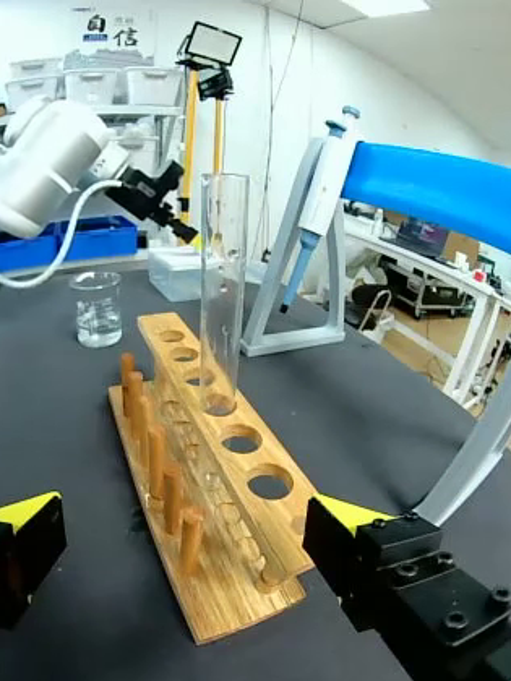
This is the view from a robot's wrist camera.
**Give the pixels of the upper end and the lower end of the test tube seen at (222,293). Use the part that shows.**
(225,173) and (216,414)

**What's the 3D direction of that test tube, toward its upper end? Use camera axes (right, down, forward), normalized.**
x=0.10, y=-0.89, z=-0.45

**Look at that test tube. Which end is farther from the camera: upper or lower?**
lower

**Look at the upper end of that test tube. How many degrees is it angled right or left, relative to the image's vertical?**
2 degrees right

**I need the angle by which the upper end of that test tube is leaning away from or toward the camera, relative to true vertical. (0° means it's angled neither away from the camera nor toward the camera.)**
0 degrees

